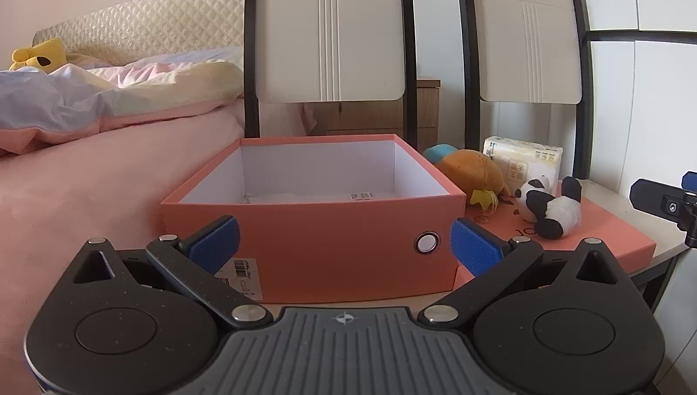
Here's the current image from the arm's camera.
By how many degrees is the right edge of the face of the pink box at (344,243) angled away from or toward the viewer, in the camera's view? 5 degrees away
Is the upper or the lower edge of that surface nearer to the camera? Upper
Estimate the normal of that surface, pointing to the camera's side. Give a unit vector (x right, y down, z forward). [0.08, 0.36, -0.93]
